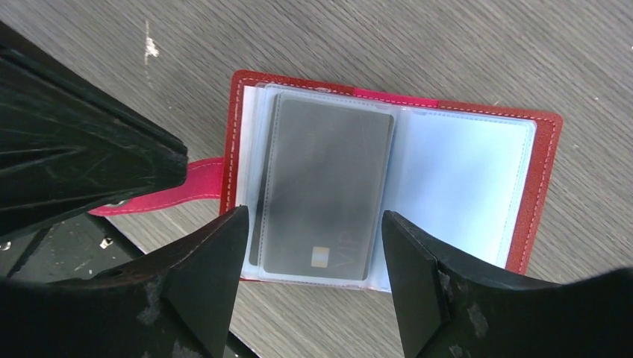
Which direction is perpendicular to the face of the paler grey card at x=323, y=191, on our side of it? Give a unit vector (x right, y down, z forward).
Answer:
(0.05, 0.16, -0.99)
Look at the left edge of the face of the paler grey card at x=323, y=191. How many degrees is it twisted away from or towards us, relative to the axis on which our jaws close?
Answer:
3° towards us
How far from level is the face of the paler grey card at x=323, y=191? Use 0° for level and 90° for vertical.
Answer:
11°
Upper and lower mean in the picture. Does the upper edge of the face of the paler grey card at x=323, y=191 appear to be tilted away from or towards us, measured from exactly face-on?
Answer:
towards us
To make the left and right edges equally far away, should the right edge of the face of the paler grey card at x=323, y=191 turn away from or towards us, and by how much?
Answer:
turn it 4° towards us
